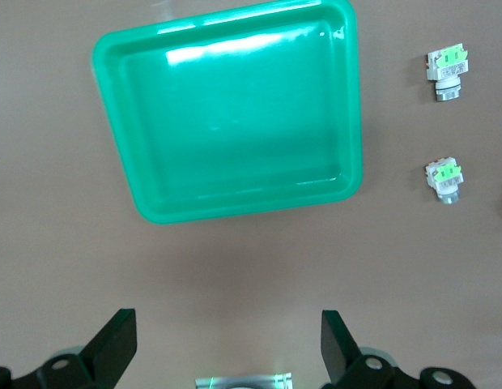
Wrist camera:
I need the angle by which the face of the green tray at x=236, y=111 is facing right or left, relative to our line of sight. left by 4°
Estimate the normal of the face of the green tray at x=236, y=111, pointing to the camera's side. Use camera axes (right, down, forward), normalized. [-0.03, 0.37, -0.93]
